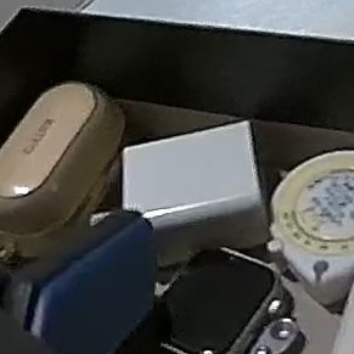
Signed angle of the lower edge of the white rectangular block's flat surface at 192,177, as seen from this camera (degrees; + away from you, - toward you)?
-43
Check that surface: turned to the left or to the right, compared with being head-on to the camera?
left
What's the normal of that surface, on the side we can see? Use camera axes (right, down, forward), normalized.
[-0.27, -0.66, -0.70]
